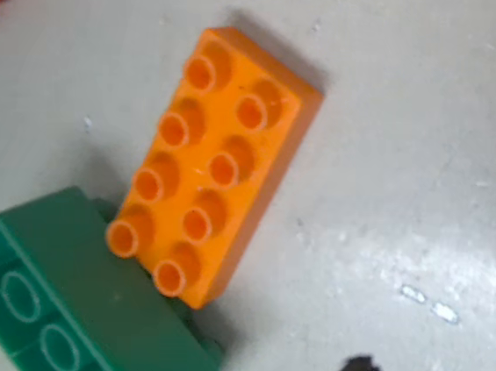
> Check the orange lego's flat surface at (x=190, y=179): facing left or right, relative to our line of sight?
Left
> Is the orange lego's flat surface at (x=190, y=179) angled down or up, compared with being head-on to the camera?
Down
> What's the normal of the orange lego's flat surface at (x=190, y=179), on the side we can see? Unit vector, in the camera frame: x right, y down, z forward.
(-0.63, 0.24, -0.74)
